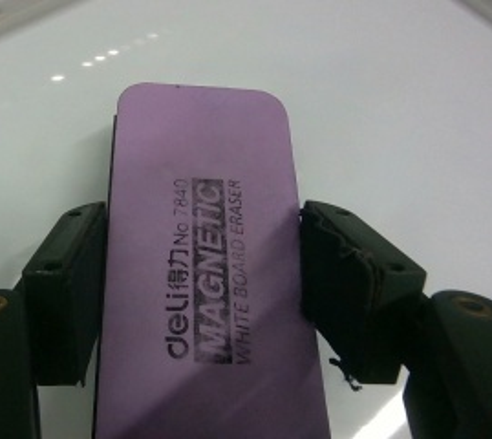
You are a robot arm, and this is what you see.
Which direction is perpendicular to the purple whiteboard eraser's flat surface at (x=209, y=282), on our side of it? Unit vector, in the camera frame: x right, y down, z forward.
(0.27, -0.40, -0.88)
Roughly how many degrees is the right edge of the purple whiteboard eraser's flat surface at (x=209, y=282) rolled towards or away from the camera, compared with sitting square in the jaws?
5 deg away from the camera.
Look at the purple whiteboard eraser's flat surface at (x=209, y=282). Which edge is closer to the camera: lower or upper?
The lower edge.
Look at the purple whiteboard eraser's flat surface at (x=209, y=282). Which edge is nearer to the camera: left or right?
The left edge.
